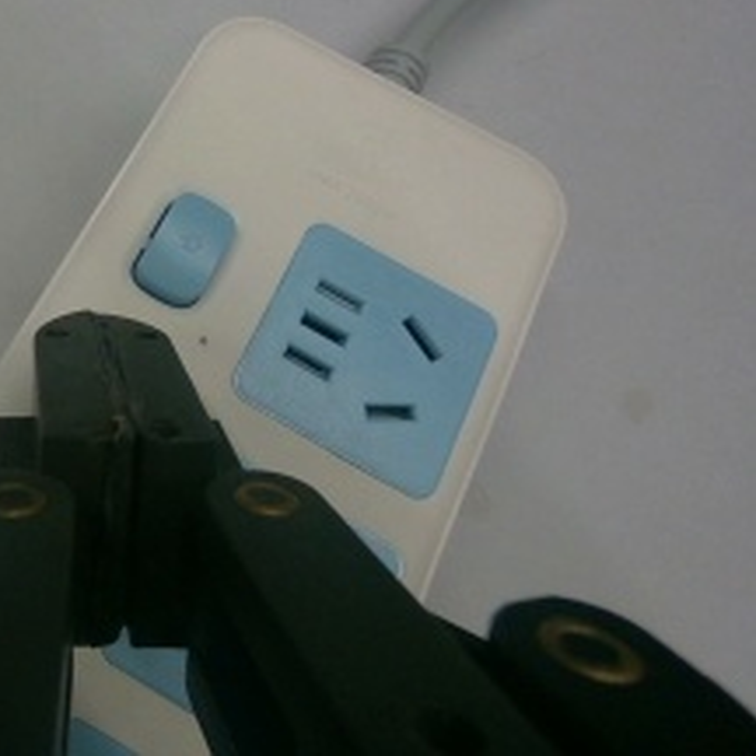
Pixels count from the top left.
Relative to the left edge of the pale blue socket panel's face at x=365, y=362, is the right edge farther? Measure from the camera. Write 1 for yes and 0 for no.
1
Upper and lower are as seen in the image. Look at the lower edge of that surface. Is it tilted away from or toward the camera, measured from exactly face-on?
Toward.
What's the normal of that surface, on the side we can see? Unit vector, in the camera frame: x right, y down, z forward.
(0.47, -0.22, -0.86)
